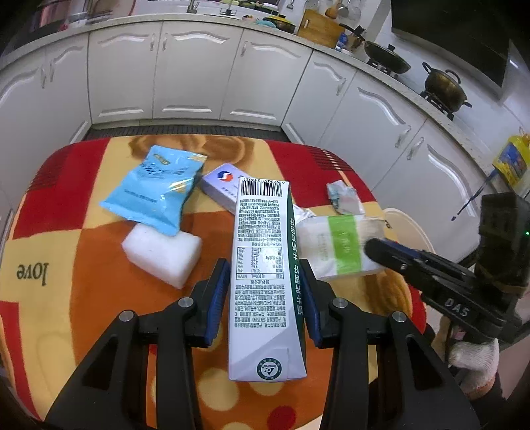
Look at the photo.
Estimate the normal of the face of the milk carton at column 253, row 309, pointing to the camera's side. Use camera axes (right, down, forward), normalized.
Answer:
x=0.10, y=-0.54, z=-0.83
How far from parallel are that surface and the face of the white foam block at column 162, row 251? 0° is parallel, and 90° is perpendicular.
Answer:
11°
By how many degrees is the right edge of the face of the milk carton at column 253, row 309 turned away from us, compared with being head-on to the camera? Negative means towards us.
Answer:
3
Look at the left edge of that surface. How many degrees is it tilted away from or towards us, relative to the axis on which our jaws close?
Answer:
towards us by 4°
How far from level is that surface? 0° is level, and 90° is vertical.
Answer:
13°
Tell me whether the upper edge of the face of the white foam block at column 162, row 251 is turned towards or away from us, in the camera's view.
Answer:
away from us
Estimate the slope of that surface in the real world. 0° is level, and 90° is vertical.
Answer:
2°
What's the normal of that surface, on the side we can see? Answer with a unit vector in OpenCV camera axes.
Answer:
x=0.27, y=-0.59, z=-0.76
